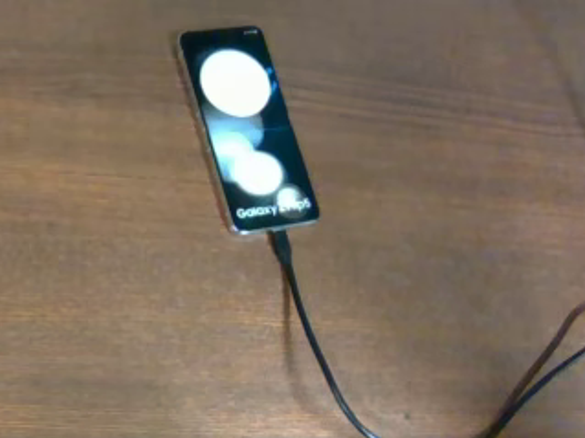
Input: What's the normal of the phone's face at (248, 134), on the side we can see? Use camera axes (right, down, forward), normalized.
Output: [0.49, -0.36, -0.79]
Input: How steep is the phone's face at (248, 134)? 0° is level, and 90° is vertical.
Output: 1 deg
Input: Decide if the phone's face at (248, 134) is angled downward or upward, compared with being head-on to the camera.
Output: up
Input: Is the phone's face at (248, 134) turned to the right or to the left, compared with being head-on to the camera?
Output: right
